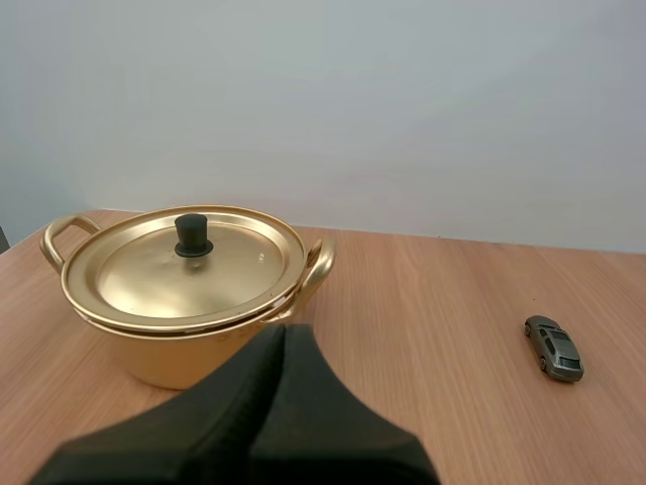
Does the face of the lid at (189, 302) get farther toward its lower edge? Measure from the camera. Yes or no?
No
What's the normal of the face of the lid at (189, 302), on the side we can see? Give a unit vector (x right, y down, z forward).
(0.04, -0.87, -0.48)
